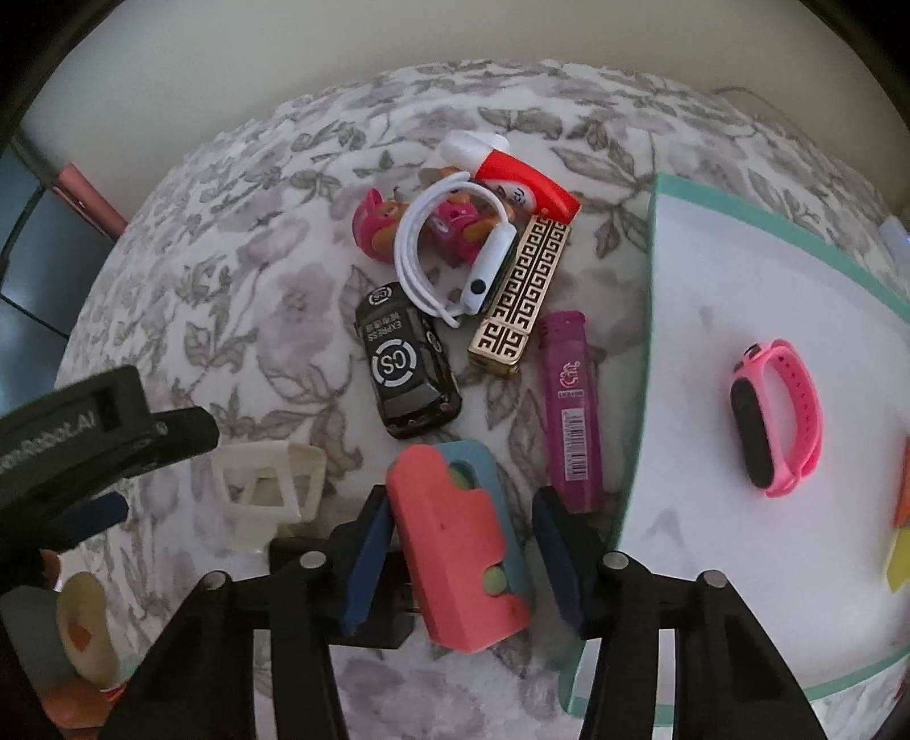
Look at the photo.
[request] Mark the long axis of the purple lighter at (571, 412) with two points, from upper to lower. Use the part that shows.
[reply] (561, 311) and (575, 513)
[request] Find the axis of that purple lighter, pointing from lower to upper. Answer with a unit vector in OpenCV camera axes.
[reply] [0.01, -0.93, 0.36]
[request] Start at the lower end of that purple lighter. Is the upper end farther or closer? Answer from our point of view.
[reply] farther
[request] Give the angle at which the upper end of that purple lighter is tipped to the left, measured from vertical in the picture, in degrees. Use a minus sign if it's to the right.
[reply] 4
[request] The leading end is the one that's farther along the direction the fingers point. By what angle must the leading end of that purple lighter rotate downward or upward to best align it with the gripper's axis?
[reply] turn it downward by 59 degrees
